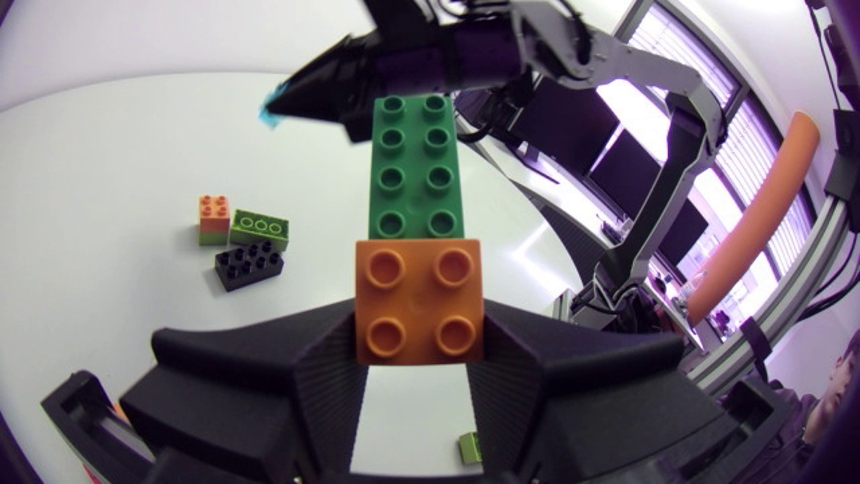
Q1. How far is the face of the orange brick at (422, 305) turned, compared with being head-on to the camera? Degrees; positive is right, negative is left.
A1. 3

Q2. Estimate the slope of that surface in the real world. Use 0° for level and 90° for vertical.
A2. 51°

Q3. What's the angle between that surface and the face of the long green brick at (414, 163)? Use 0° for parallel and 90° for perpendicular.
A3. 4°

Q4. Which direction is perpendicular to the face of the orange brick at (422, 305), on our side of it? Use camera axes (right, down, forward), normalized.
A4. [0.07, -0.11, -0.99]

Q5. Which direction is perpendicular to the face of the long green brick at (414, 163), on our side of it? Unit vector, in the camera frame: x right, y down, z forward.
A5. [0.08, -0.18, -0.98]

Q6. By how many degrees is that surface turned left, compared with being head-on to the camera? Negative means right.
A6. -2

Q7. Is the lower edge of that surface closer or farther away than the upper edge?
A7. closer

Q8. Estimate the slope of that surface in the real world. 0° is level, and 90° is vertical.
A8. 48°

